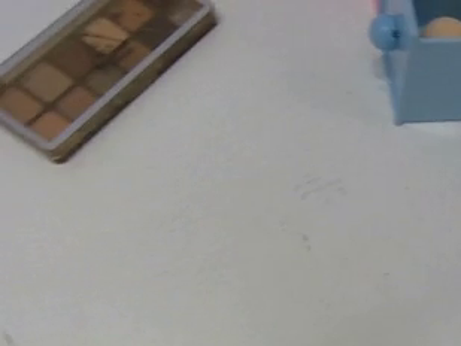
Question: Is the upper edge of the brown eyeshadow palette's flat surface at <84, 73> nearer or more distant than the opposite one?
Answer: More distant

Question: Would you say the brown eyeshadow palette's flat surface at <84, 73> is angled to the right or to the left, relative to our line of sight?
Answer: Left

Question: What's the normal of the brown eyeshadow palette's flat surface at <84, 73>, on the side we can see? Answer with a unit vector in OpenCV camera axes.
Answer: [-0.13, -0.52, -0.84]

